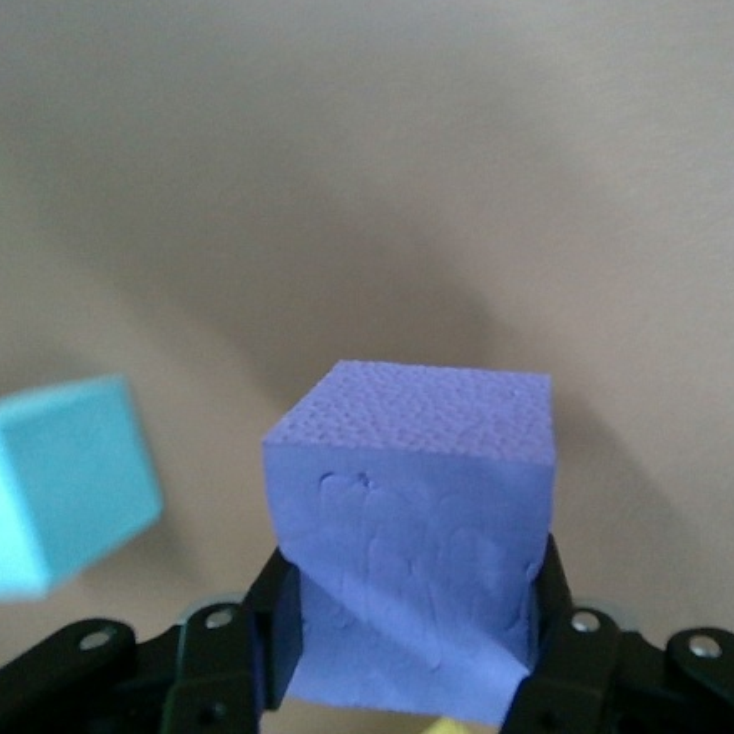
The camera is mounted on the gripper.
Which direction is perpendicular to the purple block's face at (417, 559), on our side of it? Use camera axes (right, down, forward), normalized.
[-0.24, 0.27, -0.93]
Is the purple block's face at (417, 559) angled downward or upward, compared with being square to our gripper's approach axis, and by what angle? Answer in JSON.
{"direction": "down", "degrees": 8}
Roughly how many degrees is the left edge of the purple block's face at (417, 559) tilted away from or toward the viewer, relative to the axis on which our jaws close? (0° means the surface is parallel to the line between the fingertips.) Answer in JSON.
{"direction": "away", "degrees": 6}
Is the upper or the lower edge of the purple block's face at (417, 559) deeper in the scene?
the lower edge
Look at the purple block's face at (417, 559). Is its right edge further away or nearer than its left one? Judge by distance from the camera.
nearer
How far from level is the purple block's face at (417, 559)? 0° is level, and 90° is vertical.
9°
